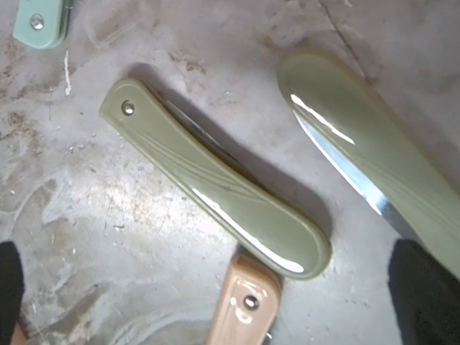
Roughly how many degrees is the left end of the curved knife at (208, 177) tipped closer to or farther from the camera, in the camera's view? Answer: Farther by 3 degrees
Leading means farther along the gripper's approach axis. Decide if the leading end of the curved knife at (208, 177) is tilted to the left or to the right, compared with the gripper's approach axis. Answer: Left
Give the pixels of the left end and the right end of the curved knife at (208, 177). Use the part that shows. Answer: (108, 91) and (321, 275)
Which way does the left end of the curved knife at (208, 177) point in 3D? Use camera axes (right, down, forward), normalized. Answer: (-0.80, -0.60, 0.01)
